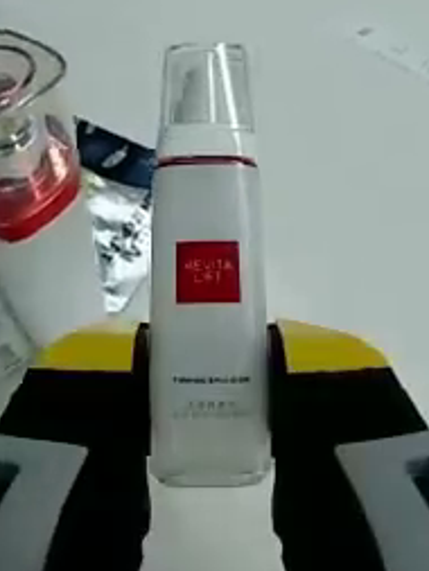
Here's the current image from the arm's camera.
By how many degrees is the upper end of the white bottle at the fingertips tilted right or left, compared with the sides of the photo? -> 2° left
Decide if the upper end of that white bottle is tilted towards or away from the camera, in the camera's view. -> away
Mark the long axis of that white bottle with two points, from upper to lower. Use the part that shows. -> [201, 45] and [215, 485]
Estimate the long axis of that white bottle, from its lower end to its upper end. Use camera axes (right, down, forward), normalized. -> (-0.04, -0.97, 0.25)
